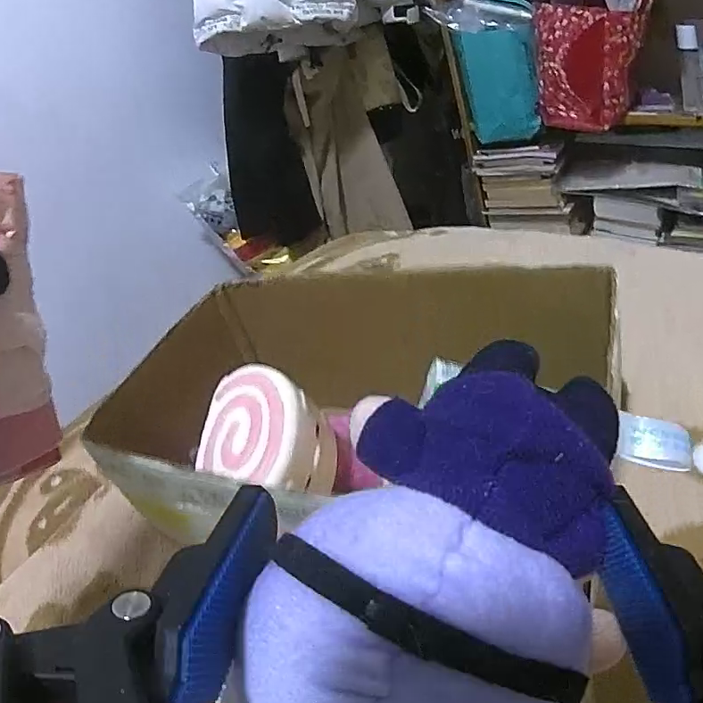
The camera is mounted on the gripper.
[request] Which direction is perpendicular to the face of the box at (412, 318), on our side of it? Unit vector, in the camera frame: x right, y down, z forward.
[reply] (-0.40, 0.63, -0.67)
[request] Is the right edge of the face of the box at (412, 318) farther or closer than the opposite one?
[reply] Closer.
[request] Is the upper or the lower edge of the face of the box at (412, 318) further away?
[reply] Lower.
